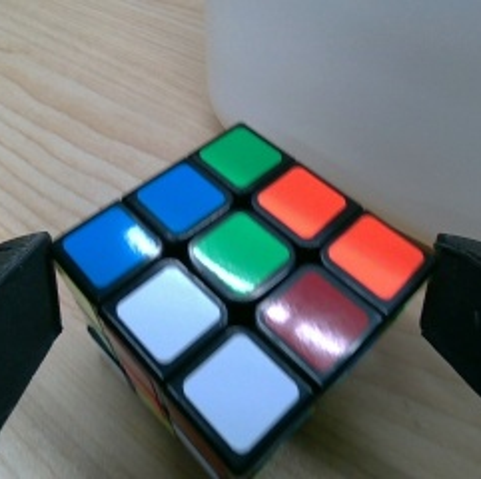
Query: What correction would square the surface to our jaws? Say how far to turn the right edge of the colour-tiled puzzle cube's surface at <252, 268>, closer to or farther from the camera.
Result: Turn it farther from the camera by 1°.
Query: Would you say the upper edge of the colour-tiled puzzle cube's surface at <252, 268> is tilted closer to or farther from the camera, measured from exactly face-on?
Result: Farther.
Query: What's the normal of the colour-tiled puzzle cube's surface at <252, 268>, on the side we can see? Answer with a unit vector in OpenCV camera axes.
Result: [0.05, -0.53, -0.84]
